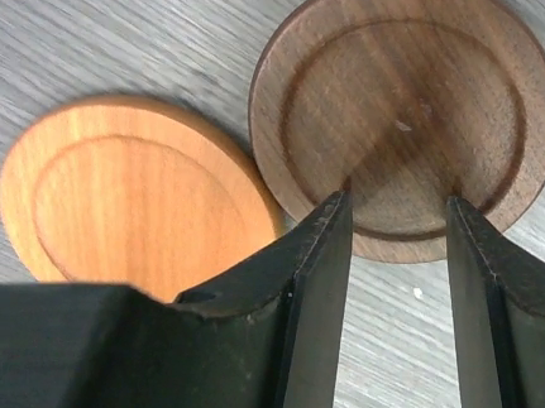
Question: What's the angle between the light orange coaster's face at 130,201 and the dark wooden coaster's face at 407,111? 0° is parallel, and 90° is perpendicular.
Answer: 2 deg.

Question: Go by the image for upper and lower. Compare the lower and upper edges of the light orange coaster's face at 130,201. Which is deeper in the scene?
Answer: Lower.

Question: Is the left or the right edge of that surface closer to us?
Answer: Right.

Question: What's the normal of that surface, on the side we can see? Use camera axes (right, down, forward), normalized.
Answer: x=-0.27, y=0.52, z=-0.81

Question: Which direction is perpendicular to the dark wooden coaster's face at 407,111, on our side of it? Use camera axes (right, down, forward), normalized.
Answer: x=-0.24, y=0.53, z=-0.81

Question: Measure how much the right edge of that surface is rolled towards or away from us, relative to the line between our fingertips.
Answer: 1 deg towards.

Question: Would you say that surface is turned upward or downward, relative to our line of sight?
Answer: Down.

